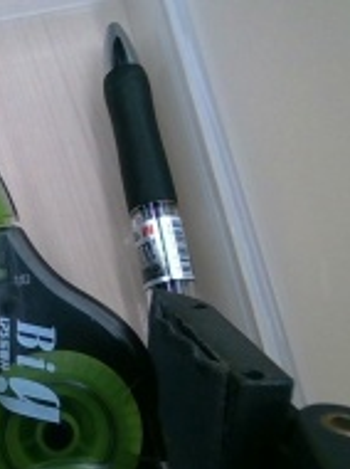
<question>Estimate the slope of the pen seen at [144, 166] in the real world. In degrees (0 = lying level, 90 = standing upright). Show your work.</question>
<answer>Ends: upper [112, 24]; lower [172, 298]
Axis, lower to upper (right, down, forward): (-0.22, -0.93, 0.29)
Up: (0.20, -0.35, -0.91)
Result: 1°</answer>
